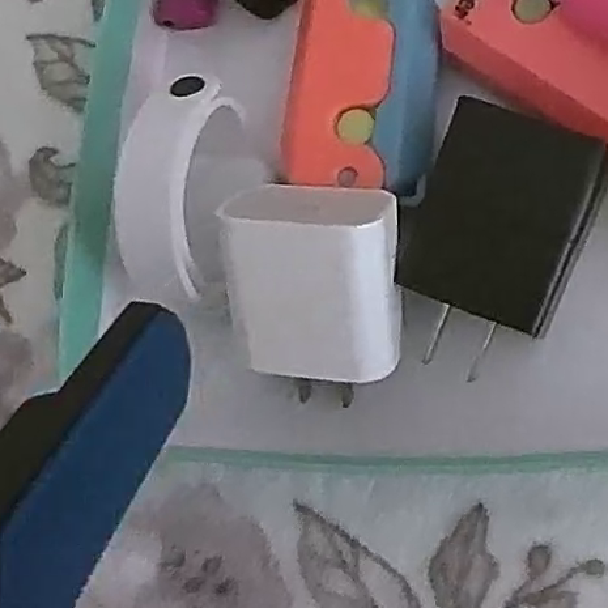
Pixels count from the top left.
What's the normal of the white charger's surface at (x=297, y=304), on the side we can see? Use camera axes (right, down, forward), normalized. [-0.28, 0.43, -0.86]
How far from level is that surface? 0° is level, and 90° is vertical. 35 deg.
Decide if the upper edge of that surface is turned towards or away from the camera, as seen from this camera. Towards the camera.
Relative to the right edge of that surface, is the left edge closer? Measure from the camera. No.
